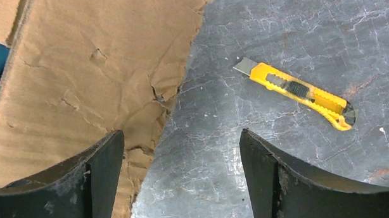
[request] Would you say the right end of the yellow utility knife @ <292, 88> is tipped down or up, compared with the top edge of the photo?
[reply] Down
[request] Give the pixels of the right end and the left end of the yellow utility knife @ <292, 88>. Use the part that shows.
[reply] <356, 120> and <236, 61>
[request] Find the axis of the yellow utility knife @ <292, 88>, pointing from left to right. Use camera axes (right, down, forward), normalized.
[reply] x=0.89, y=0.45, z=-0.03
